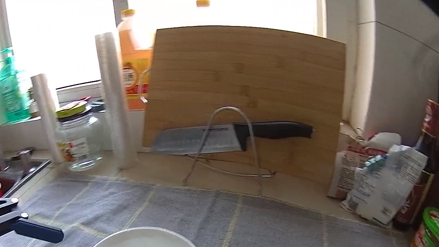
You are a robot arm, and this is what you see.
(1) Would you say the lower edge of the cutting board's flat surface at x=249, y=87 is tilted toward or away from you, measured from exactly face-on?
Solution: Toward me.
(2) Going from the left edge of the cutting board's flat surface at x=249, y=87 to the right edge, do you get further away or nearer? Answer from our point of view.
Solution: Nearer.
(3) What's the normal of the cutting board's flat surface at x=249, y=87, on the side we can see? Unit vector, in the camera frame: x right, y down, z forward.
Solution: x=-0.29, y=-0.09, z=-0.95
